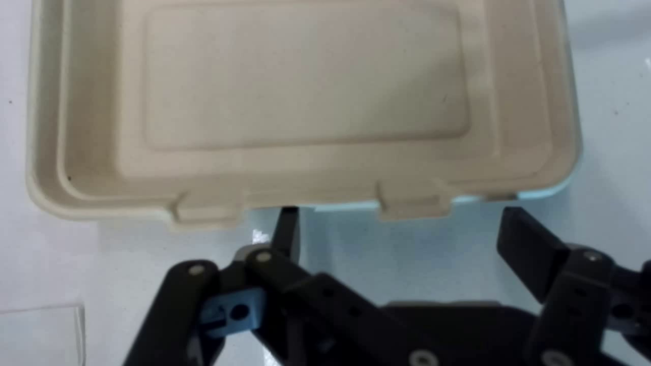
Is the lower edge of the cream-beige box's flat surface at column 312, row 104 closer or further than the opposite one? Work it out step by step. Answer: Normal (right, down, forward): (0.00, -0.13, -0.99)
Result: Closer
